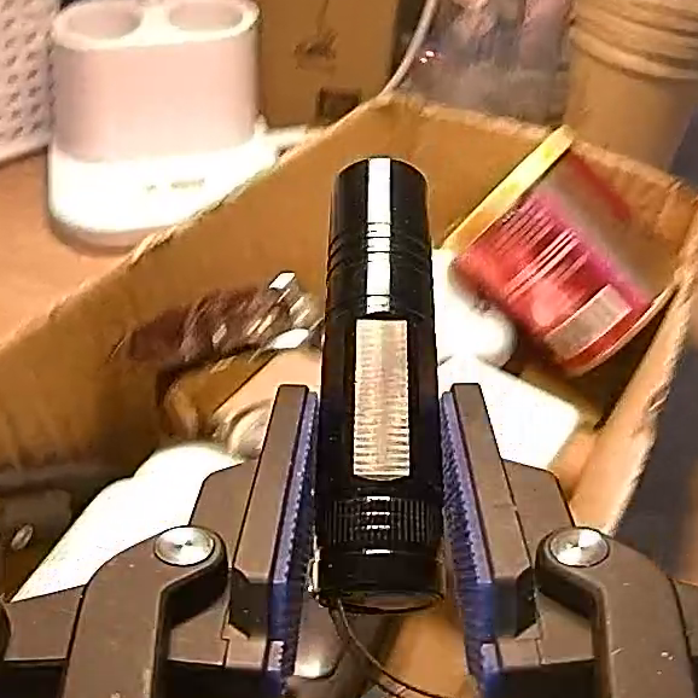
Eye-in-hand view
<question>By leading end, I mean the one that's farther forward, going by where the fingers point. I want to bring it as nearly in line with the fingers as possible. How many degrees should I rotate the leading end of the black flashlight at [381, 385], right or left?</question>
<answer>0 degrees.</answer>
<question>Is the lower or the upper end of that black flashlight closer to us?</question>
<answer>Lower.</answer>
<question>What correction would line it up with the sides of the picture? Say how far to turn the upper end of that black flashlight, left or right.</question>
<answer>0 degrees.</answer>
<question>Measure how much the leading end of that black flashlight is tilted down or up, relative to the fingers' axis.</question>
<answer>33 degrees up.</answer>
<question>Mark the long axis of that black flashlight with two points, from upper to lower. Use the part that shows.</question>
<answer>[380, 157] and [381, 611]</answer>
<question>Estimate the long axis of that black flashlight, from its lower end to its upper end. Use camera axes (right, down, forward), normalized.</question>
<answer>[0.02, -0.85, 0.52]</answer>
